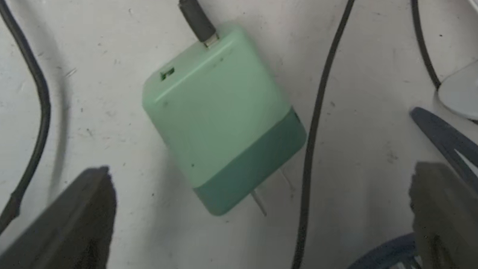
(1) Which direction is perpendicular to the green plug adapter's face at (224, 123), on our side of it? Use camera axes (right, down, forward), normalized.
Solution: x=0.20, y=0.35, z=-0.92
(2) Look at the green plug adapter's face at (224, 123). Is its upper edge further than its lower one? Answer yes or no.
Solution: No.
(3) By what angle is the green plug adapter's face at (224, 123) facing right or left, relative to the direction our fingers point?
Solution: 12° right.
